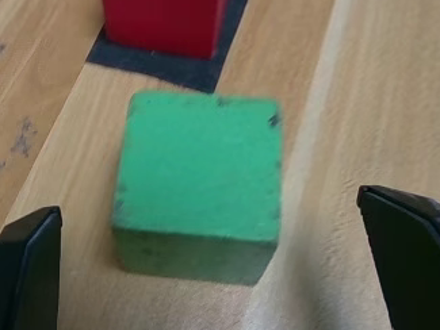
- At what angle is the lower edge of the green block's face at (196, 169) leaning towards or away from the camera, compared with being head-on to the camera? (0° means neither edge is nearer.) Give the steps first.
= Normal (right, down, forward): [0.09, -0.47, -0.88]
Result: 28 degrees towards the camera
